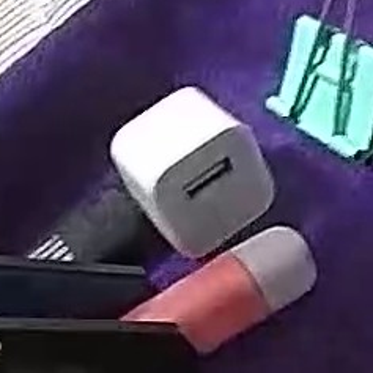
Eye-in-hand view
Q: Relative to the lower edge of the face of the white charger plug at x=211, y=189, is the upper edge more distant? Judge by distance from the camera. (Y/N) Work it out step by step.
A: Normal (right, down, forward): (0.38, 0.36, -0.85)
Result: N
